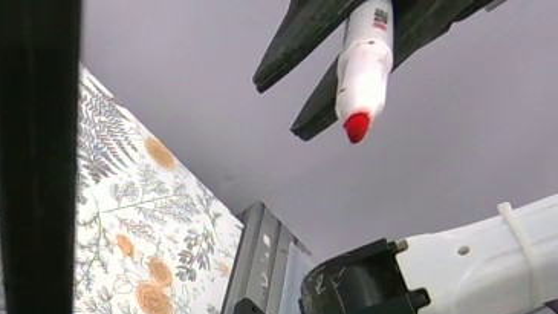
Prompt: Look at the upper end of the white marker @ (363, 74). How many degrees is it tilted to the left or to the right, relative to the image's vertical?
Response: right by 6°

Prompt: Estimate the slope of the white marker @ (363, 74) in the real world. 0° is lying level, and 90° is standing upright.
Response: 6°

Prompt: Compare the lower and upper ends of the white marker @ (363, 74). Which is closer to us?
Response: lower

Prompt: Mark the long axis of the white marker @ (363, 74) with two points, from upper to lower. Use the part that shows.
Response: (370, 0) and (356, 143)

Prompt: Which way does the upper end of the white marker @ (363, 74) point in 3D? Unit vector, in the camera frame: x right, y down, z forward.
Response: x=0.10, y=-0.45, z=0.89

